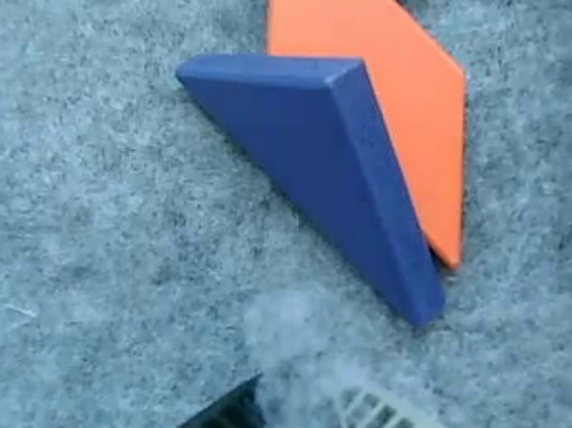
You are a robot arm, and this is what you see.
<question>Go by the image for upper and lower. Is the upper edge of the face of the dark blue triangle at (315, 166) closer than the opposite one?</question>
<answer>Yes.</answer>
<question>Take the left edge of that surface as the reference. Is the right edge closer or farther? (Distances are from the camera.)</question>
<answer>Closer.</answer>
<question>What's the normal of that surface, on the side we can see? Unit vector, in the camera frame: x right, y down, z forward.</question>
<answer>x=-0.71, y=0.56, z=-0.41</answer>
